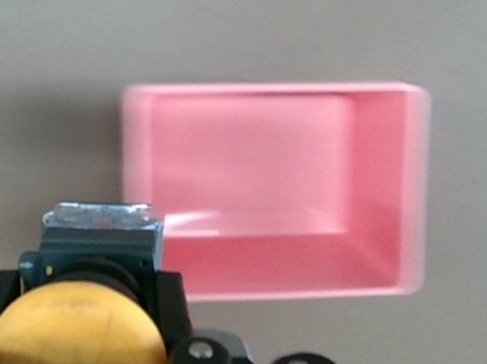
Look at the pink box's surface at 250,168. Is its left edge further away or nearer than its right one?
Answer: nearer
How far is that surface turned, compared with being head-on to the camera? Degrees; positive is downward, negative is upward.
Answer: 13
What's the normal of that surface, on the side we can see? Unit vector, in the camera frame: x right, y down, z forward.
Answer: [0.24, 0.25, -0.94]
